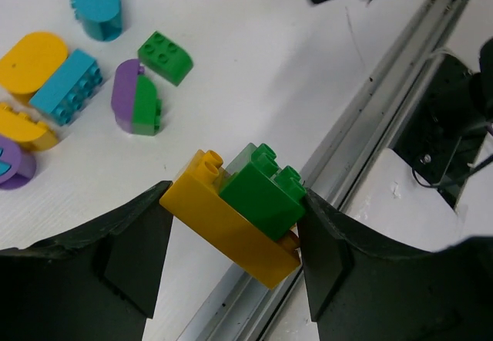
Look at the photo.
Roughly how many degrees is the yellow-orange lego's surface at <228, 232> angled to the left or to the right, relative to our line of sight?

left by 7°

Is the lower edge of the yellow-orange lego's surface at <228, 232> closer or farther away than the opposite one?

farther away

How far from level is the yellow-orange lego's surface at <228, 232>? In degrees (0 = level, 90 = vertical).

36°

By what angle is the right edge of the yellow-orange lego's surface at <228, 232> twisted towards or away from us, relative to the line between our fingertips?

towards by 3°

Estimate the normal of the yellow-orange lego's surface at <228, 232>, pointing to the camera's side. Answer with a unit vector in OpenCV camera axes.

[-0.05, 0.30, -0.95]

